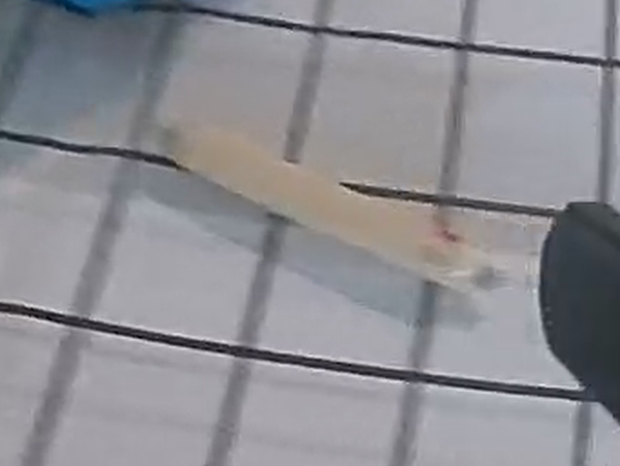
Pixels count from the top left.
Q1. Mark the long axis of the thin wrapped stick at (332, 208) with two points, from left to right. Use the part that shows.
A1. (166, 133) and (499, 279)

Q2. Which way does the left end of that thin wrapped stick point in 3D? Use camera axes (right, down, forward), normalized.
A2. [-0.89, -0.40, 0.23]

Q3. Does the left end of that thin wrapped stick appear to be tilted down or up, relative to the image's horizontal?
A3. up

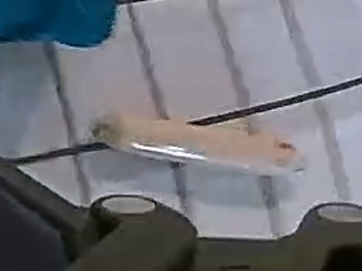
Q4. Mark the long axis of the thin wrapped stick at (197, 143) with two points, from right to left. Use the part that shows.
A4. (301, 159) and (91, 126)

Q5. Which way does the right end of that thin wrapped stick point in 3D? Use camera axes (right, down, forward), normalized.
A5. [0.80, 0.14, 0.58]

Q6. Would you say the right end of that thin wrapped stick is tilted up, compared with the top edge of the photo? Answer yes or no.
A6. no

